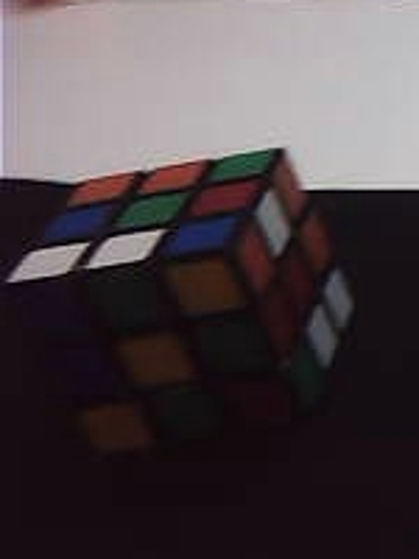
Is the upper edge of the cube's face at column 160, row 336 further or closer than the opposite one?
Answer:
closer
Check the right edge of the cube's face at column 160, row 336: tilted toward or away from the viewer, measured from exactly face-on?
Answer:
toward
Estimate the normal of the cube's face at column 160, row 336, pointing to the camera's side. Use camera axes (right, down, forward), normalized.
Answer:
(-0.25, 0.53, -0.81)
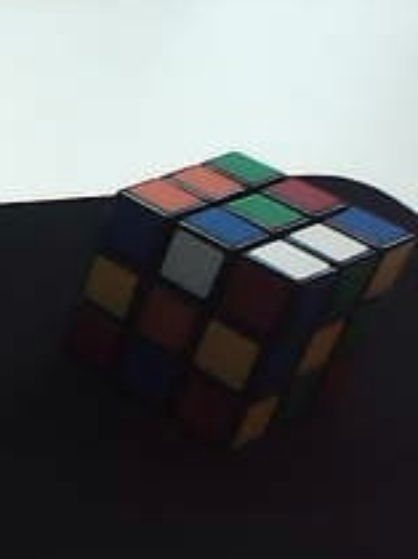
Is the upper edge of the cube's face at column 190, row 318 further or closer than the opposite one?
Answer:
closer
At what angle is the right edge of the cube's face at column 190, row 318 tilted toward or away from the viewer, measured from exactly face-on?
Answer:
34° toward
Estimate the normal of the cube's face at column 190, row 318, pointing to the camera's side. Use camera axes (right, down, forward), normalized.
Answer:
(-0.53, 0.24, -0.81)
